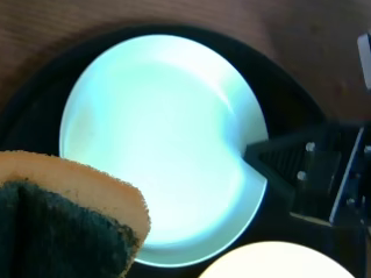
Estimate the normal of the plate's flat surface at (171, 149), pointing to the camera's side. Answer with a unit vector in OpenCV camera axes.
(0.56, -0.13, -0.82)
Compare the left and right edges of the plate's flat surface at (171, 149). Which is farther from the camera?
right
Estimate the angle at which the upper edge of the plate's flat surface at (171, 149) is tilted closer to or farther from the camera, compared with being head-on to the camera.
8 degrees farther
